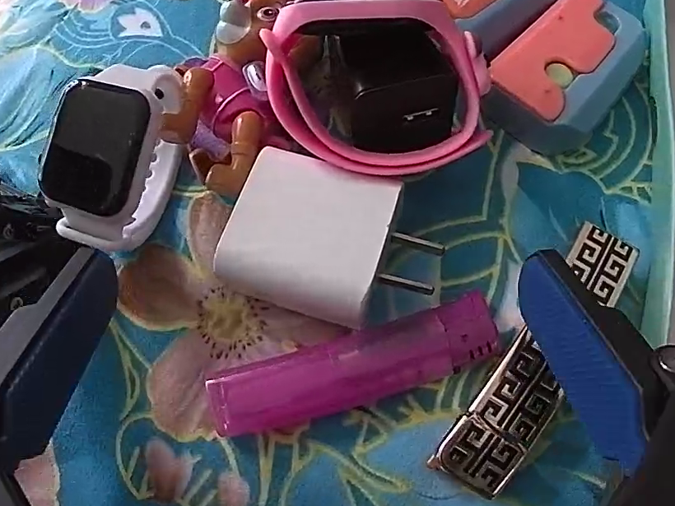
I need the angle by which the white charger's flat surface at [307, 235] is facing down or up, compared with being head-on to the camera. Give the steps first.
Normal (right, down, forward): [-0.08, -0.31, -0.95]
Result: 20 deg up
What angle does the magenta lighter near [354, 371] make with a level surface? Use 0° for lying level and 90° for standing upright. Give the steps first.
Ends: right [491, 316]; left [212, 413]
Axis, left to right (right, down, forward): [0.94, -0.35, -0.02]
Up: [-0.10, -0.31, -0.94]
Result: 2 deg
